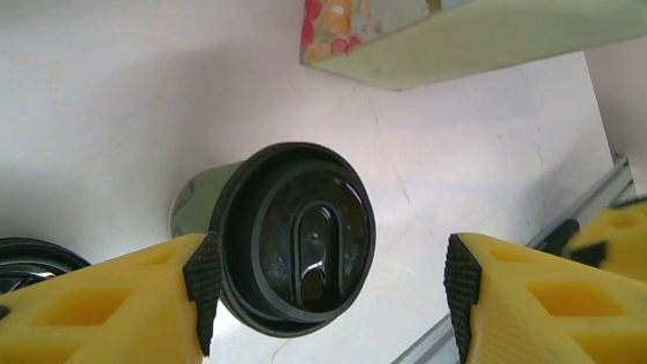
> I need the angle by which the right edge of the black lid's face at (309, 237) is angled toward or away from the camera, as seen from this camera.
34° away
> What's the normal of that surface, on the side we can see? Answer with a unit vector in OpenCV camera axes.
x=0.58, y=0.02, z=-0.82
